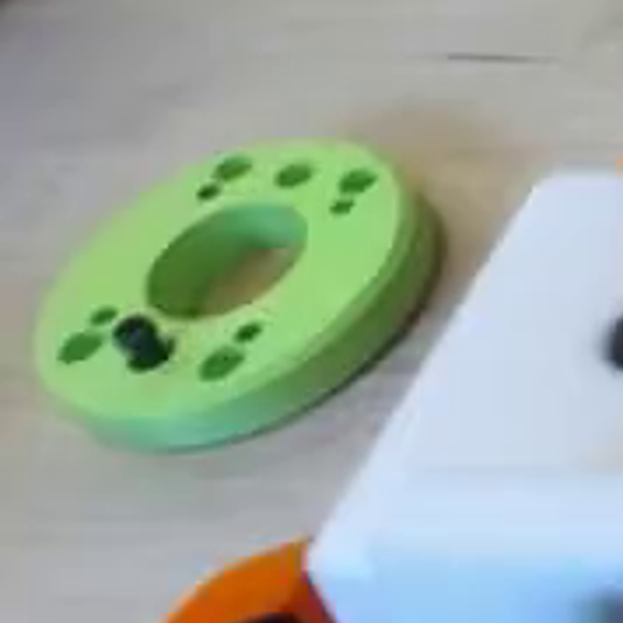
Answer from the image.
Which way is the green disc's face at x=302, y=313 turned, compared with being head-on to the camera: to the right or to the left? Left
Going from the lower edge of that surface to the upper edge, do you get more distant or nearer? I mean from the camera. More distant
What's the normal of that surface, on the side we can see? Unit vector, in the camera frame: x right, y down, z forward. (-0.43, -0.59, -0.69)
